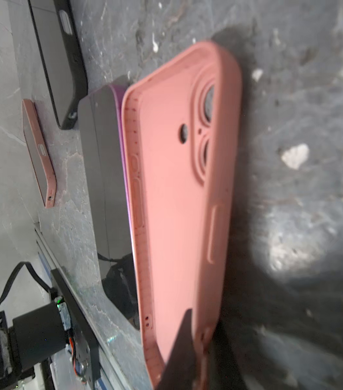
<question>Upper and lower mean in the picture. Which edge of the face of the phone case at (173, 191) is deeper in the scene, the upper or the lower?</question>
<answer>Lower</answer>
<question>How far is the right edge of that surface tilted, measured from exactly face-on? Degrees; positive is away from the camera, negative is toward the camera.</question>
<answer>-54</answer>
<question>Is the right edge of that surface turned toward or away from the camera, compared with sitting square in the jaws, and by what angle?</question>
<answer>46 degrees toward</answer>
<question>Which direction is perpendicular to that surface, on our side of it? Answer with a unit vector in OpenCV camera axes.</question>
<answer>x=-0.81, y=0.13, z=-0.58</answer>
